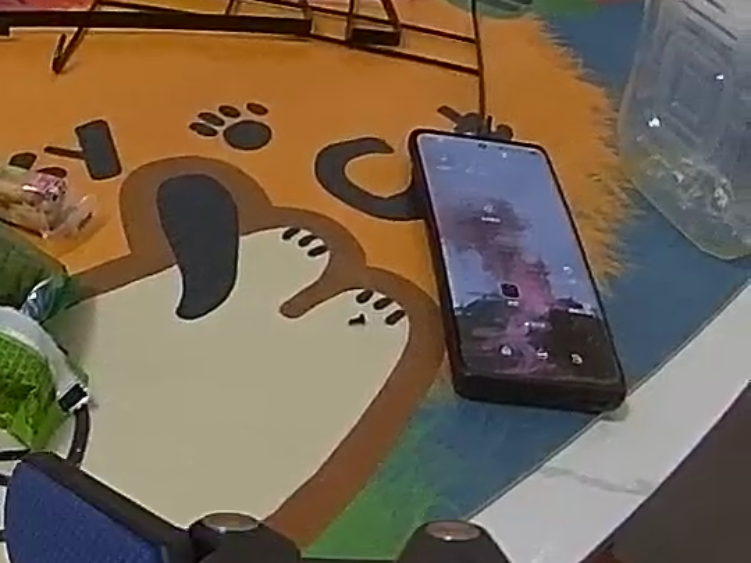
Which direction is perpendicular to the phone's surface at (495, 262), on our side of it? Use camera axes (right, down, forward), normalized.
x=0.22, y=-0.77, z=-0.60
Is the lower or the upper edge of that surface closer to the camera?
lower
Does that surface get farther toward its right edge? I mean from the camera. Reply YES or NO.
YES
